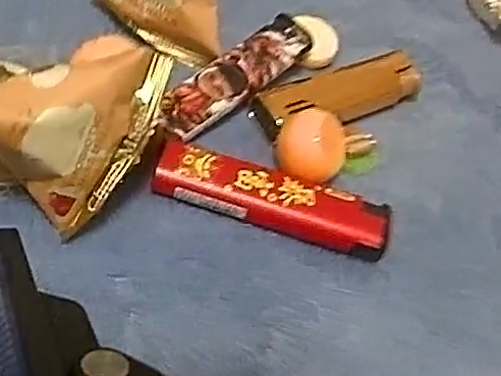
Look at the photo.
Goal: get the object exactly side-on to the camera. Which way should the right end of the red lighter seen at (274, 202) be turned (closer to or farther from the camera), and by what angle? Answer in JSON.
{"turn": "closer", "degrees": 6}
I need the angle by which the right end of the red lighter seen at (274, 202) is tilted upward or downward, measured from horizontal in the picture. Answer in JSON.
{"direction": "down", "degrees": 18}
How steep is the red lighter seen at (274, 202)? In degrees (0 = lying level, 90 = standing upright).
3 degrees
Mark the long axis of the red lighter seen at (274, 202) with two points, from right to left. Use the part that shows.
(388, 238) and (157, 165)
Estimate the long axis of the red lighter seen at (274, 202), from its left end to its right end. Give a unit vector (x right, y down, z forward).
(0.95, 0.30, 0.06)
